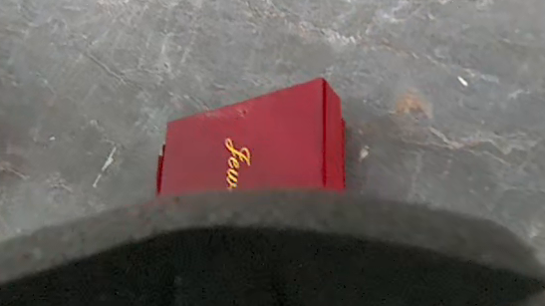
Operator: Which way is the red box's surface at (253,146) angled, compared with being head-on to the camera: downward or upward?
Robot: Up
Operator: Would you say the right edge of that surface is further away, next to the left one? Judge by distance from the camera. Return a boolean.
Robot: False
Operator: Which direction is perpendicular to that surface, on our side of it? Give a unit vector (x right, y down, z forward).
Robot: x=-0.46, y=-0.44, z=-0.77
